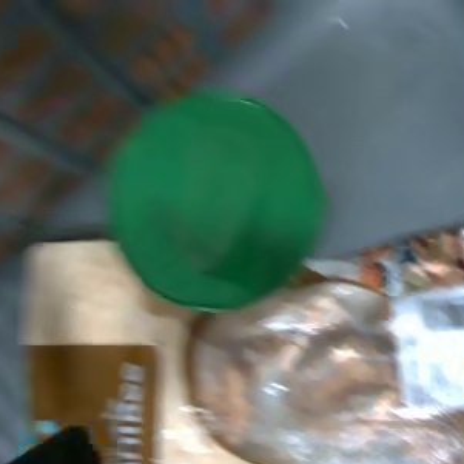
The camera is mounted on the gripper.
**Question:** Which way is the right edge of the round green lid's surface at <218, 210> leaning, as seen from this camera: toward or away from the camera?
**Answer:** toward

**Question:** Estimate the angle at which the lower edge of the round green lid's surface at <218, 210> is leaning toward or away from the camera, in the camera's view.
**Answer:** 5° toward

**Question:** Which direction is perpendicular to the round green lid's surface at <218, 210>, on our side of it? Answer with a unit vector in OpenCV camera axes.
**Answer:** x=-0.17, y=-0.04, z=-0.98

